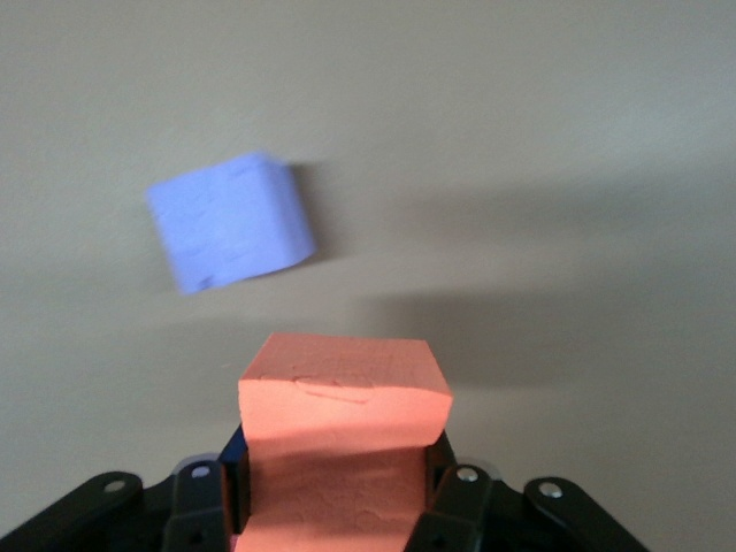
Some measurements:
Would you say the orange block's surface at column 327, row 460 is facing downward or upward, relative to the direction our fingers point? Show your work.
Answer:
Normal (right, down, forward): [0.02, 0.27, -0.96]
Fingers: [0.01, -0.08, 1.00]
Result: Downward.
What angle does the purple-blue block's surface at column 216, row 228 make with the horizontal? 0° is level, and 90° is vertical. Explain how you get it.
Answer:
Normal (right, down, forward): [-0.01, 0.17, -0.98]
Up: [-0.06, 0.16, -0.99]
Result: 3°.
